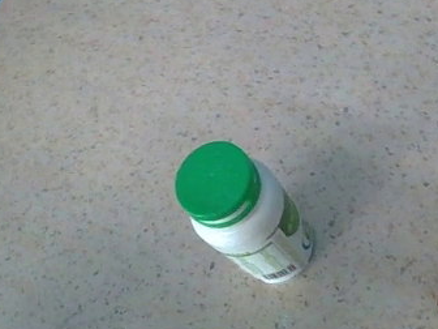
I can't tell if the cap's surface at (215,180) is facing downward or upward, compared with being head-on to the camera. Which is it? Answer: Up.
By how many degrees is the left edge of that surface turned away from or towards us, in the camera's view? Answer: 25° away.
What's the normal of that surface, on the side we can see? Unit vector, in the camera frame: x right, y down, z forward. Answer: (-0.39, -0.40, -0.83)
